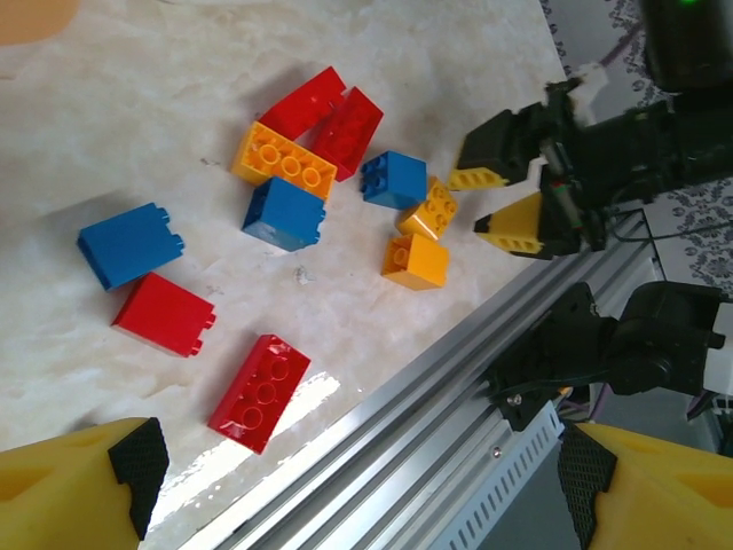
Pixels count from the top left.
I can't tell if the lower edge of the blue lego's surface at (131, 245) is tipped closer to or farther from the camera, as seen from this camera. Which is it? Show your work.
Normal (right, down, forward): [0.57, -0.12, -0.81]
Result: Closer to the camera.
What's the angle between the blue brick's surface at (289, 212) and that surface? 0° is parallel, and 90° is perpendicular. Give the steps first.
Normal (right, down, forward): [0.59, -0.11, -0.80]
Other normal: [0.57, -0.12, -0.81]
Result: 1°.
